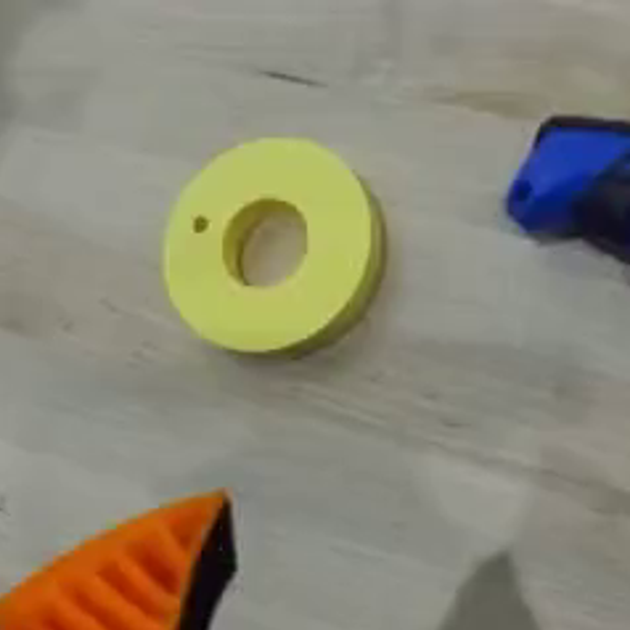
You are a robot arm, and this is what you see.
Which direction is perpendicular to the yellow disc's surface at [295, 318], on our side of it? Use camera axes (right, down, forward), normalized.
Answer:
(-0.35, -0.27, -0.89)
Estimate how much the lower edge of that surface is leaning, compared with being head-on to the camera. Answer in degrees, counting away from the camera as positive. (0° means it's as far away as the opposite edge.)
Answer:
-17
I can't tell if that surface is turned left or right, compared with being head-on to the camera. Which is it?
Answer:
Left.
